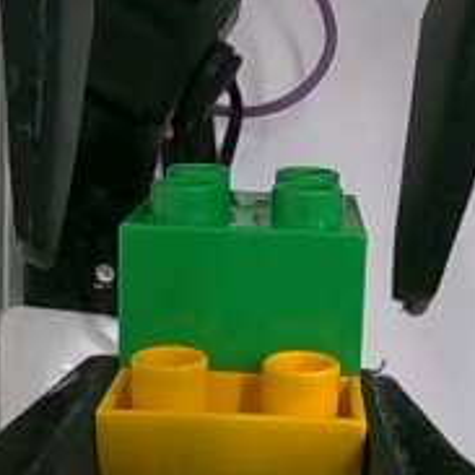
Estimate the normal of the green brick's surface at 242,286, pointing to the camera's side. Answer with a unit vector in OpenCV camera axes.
[-0.04, 0.16, -0.99]
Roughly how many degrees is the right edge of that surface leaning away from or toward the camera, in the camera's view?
Toward the camera by 2 degrees.
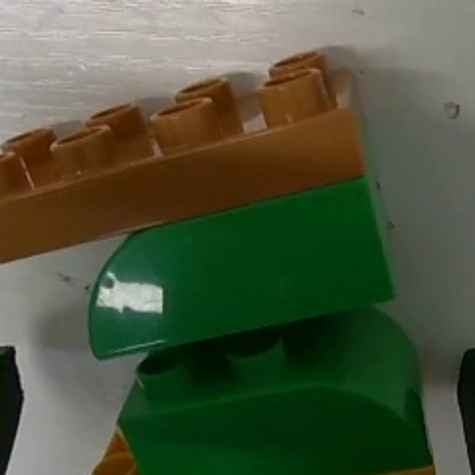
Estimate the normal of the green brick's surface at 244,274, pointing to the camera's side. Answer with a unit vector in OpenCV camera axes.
[-0.15, 0.34, -0.93]
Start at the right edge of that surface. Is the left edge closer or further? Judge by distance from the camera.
Further.
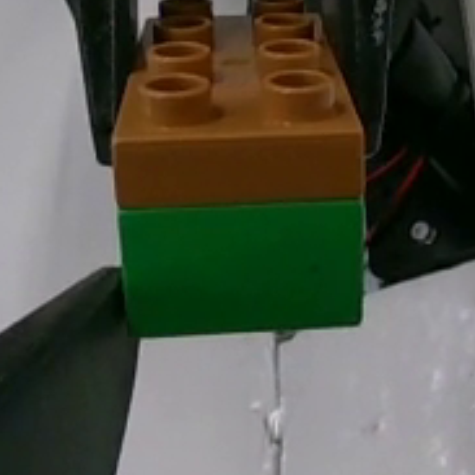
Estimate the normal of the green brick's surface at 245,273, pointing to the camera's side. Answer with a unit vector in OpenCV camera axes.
[0.00, 0.45, -0.89]
